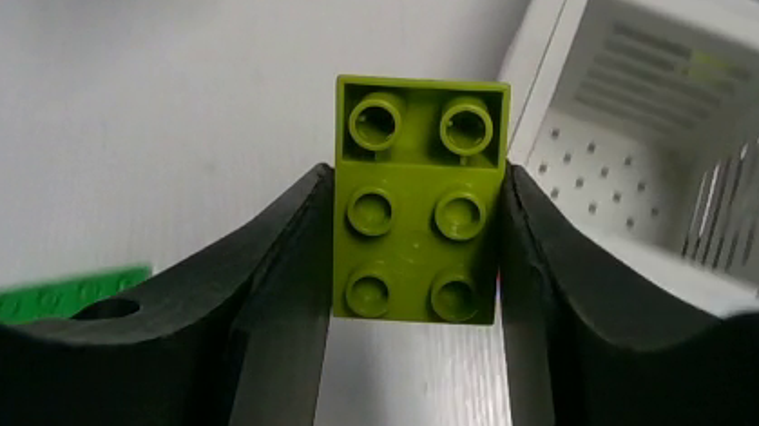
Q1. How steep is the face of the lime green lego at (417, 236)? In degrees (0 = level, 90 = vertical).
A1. 25°

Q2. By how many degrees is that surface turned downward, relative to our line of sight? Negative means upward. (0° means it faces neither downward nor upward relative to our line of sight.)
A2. 15

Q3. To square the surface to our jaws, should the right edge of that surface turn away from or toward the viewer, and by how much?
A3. turn it 2° toward the viewer

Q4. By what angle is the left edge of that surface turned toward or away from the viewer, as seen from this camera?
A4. 1° away

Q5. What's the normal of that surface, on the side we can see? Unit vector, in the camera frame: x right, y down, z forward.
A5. x=-0.07, y=0.22, z=-0.97

